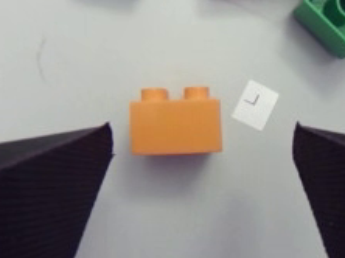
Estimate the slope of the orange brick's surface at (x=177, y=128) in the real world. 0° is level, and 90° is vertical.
0 degrees
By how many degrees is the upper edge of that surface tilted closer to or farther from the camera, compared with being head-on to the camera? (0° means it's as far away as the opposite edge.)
closer to the camera by 5 degrees
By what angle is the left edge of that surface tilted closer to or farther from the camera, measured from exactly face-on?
farther from the camera by 2 degrees
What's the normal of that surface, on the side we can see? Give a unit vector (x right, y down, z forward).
x=-0.05, y=0.08, z=-1.00
